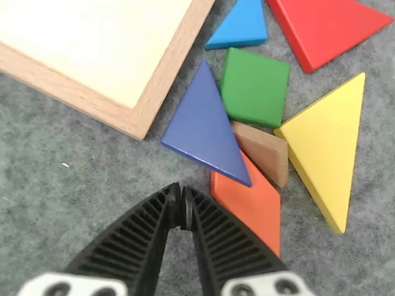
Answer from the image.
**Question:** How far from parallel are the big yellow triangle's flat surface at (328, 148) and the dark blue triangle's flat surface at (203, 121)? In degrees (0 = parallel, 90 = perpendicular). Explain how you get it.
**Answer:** Normal (right, down, forward): (0.25, -0.08, -0.97)
Other normal: (-0.04, -0.12, -0.99)
Result: 16°

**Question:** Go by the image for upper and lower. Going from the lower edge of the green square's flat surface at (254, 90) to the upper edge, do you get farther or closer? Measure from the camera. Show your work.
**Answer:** Normal (right, down, forward): (0.19, -0.08, -0.98)
Result: farther

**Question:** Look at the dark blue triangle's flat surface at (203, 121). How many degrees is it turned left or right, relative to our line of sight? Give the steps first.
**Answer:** Normal (right, down, forward): (-0.04, -0.12, -0.99)
Result: 1° left

